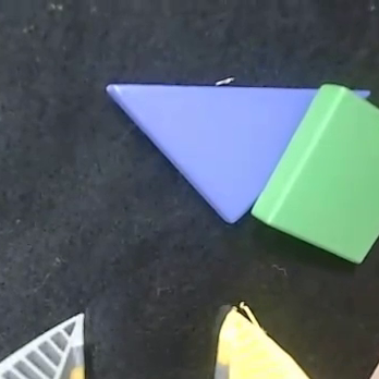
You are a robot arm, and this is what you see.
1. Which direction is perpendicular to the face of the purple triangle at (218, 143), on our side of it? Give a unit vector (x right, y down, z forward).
x=0.09, y=0.10, z=-0.99
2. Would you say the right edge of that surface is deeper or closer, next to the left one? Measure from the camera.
deeper
